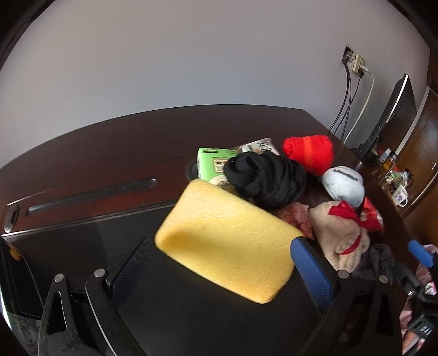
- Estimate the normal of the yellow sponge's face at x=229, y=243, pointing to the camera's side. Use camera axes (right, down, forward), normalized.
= [0.03, -0.40, -0.91]
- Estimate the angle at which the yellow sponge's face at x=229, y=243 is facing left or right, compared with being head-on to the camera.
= 5 degrees right.
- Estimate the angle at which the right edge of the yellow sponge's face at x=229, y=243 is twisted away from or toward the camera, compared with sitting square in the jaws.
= 2 degrees away.
